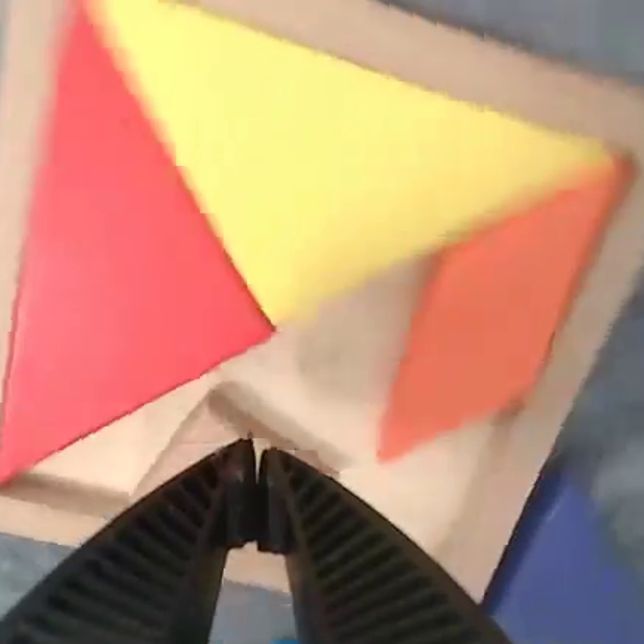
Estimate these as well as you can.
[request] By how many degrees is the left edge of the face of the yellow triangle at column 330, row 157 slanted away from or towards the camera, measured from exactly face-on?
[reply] 4 degrees towards
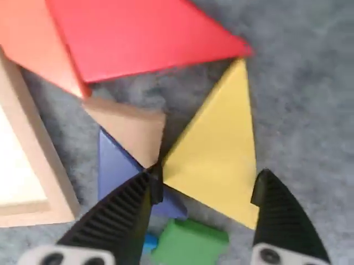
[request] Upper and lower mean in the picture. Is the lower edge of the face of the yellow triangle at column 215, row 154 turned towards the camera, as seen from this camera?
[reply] No
